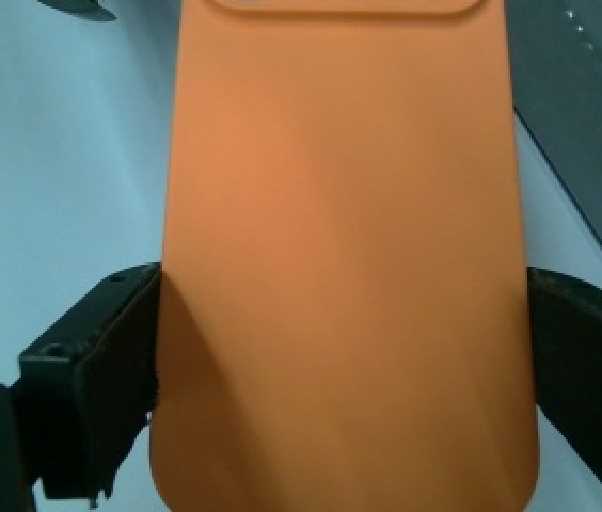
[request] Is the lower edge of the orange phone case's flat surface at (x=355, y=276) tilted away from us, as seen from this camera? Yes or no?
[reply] No.
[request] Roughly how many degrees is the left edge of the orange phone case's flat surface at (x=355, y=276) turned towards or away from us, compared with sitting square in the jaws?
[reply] 2 degrees away.
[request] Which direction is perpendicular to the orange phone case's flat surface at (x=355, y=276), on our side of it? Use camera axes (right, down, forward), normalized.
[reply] x=-0.01, y=-0.19, z=-0.98
